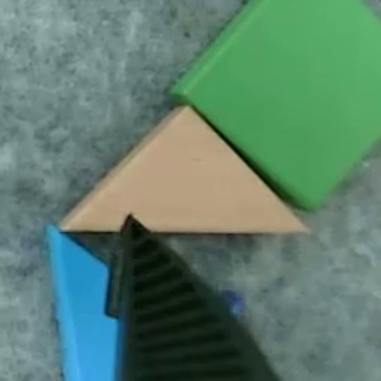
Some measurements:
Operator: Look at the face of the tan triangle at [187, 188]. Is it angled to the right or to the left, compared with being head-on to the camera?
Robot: To the right
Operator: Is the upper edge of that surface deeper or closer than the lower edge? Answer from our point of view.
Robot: Closer
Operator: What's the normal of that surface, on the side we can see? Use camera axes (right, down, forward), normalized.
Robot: x=0.22, y=0.19, z=-0.96
